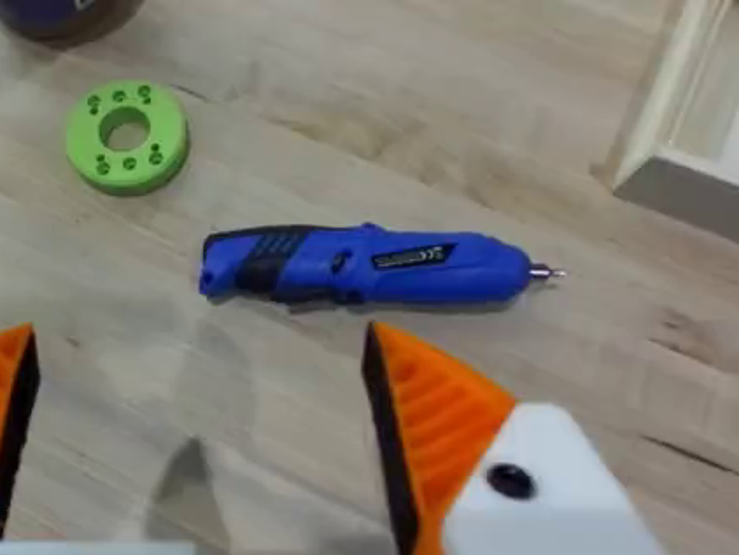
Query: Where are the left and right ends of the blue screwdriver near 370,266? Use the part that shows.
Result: 201,257 and 564,277
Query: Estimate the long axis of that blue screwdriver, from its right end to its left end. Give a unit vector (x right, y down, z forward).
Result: [-0.99, -0.06, -0.11]
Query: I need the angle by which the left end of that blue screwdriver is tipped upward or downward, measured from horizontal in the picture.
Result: 3 deg up
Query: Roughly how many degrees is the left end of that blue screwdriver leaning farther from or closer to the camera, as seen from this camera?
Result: 6 deg closer
